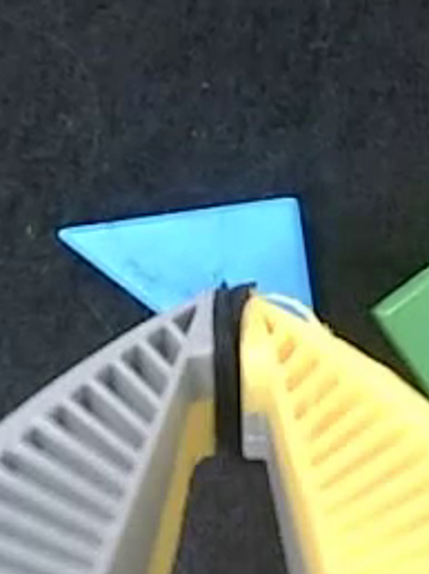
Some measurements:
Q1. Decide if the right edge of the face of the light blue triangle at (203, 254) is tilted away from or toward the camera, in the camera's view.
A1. toward

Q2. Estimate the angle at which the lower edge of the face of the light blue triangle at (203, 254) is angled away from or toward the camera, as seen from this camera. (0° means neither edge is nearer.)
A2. 0 degrees

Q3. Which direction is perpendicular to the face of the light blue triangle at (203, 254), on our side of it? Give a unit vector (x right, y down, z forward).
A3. x=-0.16, y=0.03, z=-0.99

